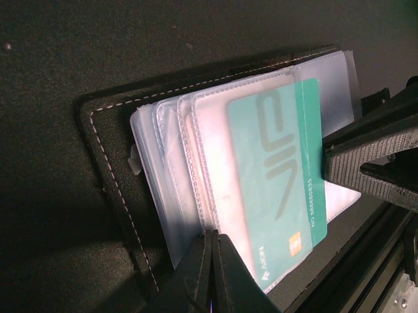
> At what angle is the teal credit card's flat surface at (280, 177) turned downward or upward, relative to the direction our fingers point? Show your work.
Normal (right, down, forward): (0.57, 0.11, -0.81)
Fingers: (0.02, -0.42, 0.91)
Result: Up by 17 deg.
